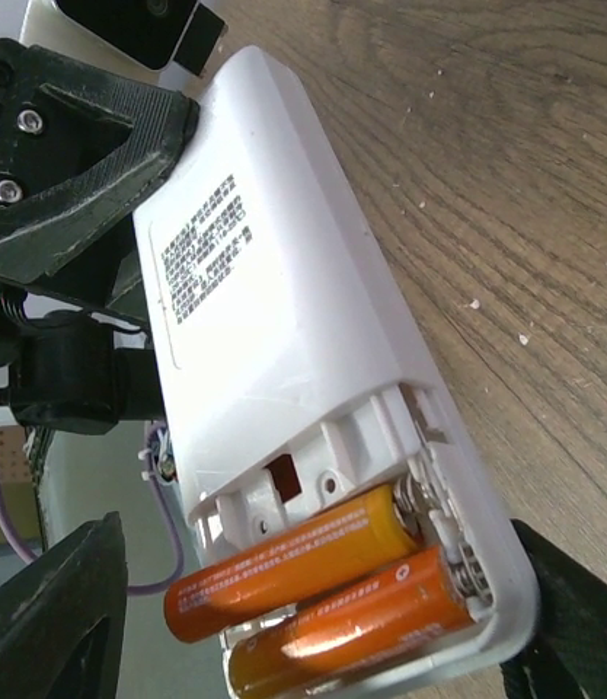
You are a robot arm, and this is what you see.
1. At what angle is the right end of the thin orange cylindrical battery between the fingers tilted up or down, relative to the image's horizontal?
up by 24°
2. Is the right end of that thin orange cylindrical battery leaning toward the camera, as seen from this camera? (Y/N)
Y
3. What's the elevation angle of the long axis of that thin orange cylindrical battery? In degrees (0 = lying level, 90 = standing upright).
20°
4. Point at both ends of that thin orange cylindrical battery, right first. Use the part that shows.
column 408, row 514 and column 166, row 621
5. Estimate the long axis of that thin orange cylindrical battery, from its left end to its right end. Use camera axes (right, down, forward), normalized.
(0.77, -0.49, -0.41)
